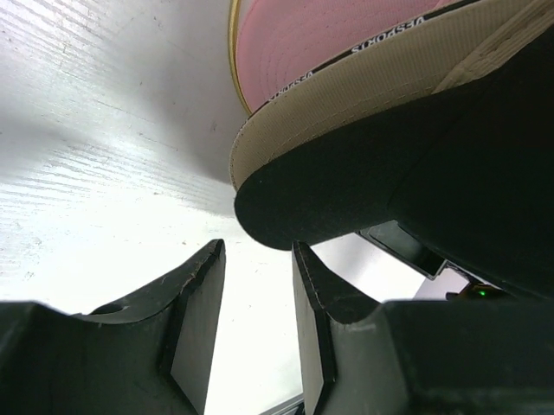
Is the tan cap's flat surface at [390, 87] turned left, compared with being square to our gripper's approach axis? yep
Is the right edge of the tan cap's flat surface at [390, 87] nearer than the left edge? yep
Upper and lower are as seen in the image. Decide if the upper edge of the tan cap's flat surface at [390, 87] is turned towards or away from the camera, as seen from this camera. towards
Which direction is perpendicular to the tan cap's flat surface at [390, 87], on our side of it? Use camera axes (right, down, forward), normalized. (-0.46, 0.48, -0.75)
